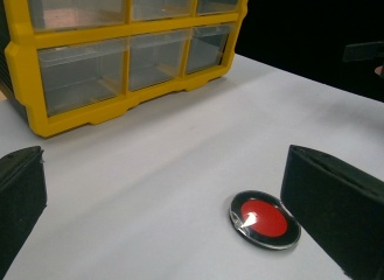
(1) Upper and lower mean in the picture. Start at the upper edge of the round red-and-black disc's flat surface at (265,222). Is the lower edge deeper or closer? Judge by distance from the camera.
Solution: Closer.
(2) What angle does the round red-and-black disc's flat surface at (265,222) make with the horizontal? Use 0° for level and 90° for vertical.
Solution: 0 degrees.
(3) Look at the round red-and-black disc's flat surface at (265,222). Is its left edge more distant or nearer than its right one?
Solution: Nearer.
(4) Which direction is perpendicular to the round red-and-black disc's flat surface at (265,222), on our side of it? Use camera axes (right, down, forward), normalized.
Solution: (0.20, -0.79, -0.58)
